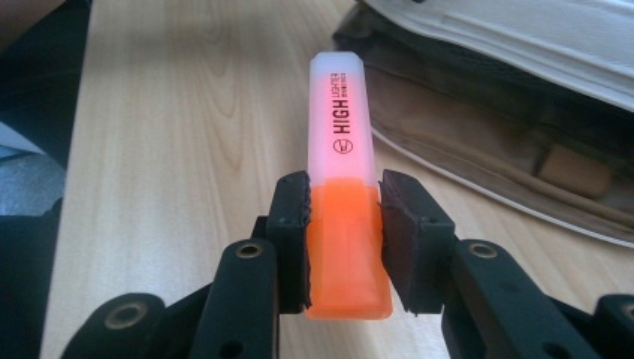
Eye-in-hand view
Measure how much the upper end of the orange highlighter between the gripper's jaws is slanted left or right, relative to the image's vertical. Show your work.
Ends: upper (337, 51); lower (349, 319)
Result: 3° left
